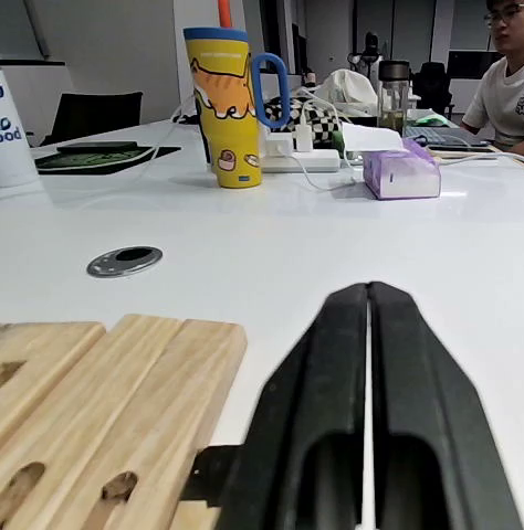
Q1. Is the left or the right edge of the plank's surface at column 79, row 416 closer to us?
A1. right

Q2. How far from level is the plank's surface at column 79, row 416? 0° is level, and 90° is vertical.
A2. 3 deg

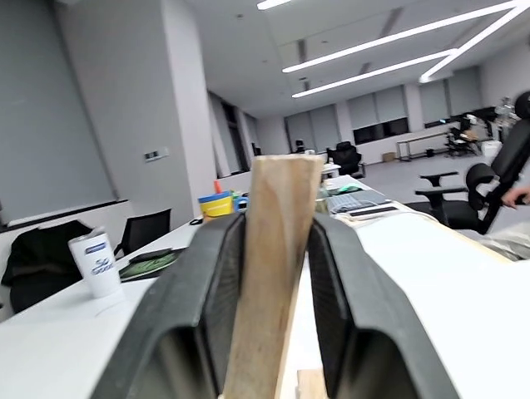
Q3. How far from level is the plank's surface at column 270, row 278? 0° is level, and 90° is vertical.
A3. 89 deg

